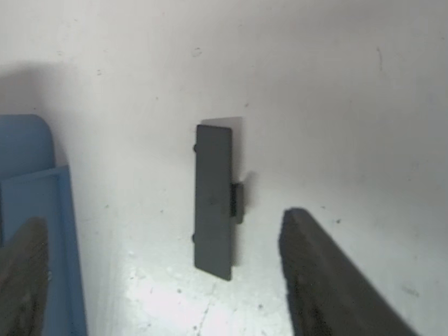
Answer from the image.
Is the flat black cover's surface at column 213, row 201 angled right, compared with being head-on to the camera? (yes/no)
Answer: no
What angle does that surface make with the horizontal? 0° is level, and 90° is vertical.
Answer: 6°
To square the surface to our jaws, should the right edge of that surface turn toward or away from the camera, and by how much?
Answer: turn it away from the camera by 32°
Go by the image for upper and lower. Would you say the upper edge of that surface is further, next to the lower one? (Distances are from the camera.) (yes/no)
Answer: no
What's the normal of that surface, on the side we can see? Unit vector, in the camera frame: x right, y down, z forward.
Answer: (-0.31, 0.11, -0.95)
